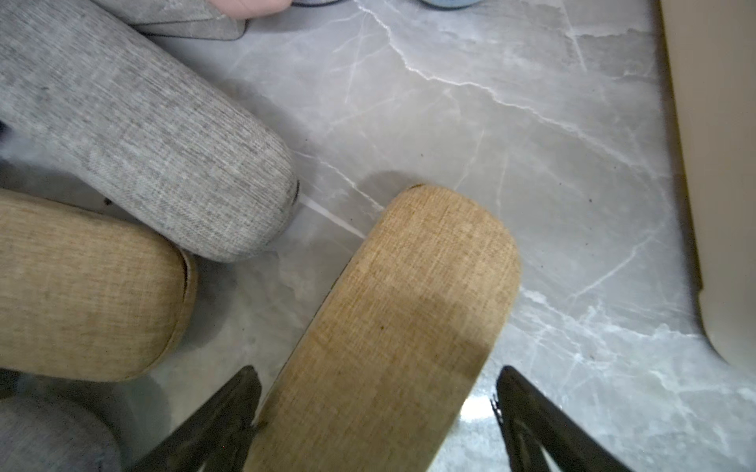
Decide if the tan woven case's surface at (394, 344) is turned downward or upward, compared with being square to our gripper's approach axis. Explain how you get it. Normal (right, down, forward): [0.02, -0.18, -0.98]
Fingers: [-0.01, -0.46, 0.89]
Result: Up
